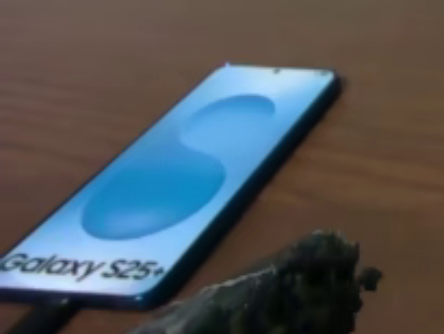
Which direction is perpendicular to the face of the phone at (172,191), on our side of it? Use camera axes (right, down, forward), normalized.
(-0.32, -0.76, -0.57)
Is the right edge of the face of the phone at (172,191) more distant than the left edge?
No
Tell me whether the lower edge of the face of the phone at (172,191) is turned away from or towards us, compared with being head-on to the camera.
Towards
